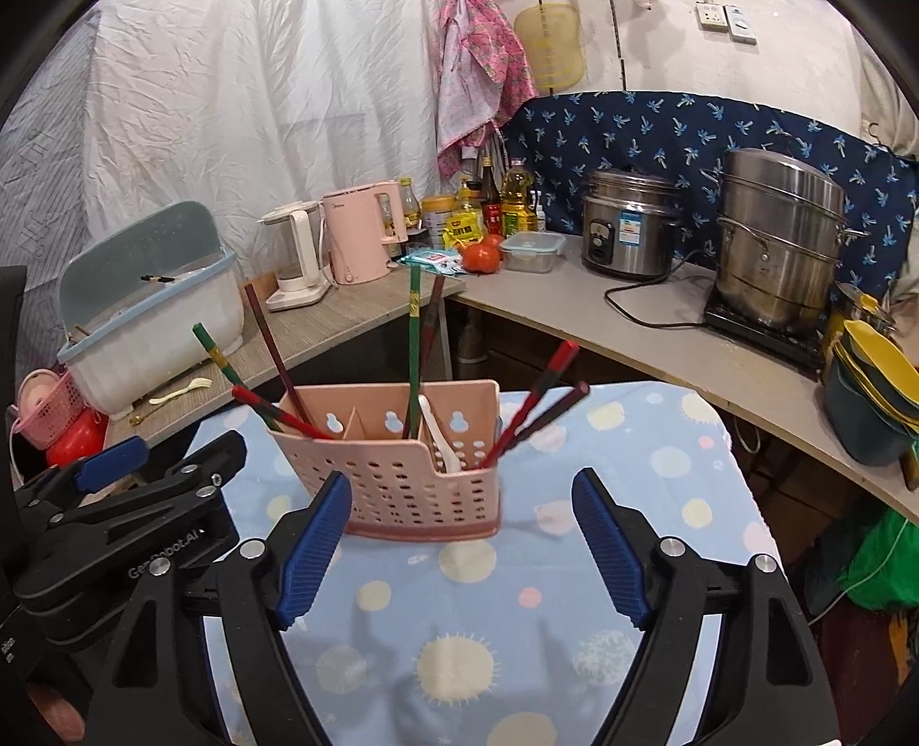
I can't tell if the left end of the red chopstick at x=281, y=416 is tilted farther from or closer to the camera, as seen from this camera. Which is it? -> closer to the camera
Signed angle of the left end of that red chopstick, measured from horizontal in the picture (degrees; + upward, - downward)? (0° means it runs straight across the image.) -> 28
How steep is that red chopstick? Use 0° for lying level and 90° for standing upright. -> 60°
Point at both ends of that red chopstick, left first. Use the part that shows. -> x=231, y=388 and x=332, y=442
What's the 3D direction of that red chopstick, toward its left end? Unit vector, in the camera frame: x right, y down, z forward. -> [-0.49, -0.47, -0.73]
